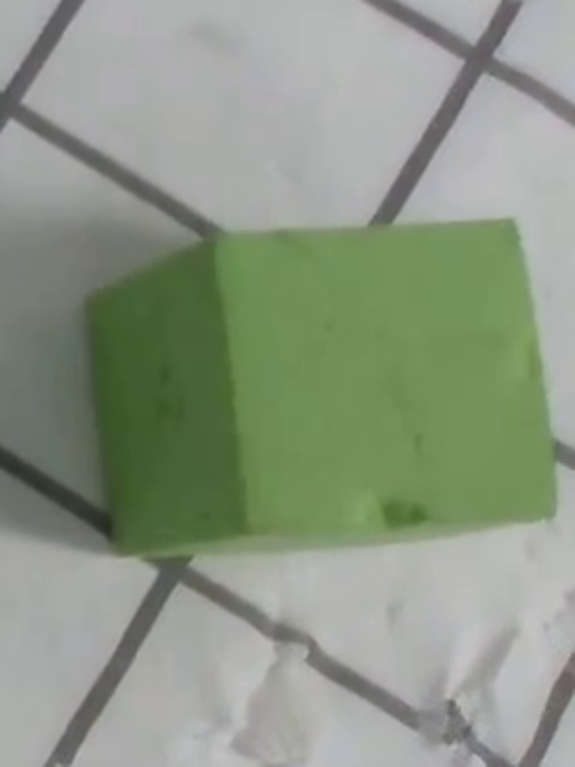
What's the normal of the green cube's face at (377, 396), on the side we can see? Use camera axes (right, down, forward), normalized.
[0.45, -0.17, -0.88]
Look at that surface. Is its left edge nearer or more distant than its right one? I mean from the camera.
Nearer.
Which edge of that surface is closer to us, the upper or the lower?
Lower.
